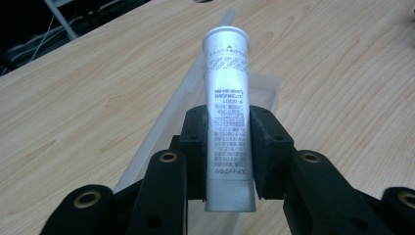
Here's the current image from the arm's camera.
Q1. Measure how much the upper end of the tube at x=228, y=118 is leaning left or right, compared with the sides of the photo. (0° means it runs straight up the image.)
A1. Left by 3 deg.

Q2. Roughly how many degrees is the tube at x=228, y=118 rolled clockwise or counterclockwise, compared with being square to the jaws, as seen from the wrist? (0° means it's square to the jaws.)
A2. Counterclockwise by 1 deg.

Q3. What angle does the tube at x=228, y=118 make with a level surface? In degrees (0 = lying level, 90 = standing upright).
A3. 16 deg.

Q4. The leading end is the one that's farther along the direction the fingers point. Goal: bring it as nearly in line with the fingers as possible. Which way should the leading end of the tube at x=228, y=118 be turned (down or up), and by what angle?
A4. Turn it down by 51 deg.

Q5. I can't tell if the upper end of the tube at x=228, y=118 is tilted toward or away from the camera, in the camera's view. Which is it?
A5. Away.

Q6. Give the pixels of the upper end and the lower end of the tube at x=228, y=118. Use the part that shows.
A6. x=223, y=26 and x=232, y=211

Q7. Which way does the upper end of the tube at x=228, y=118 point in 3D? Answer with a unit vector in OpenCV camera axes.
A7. x=-0.01, y=-0.93, z=0.36

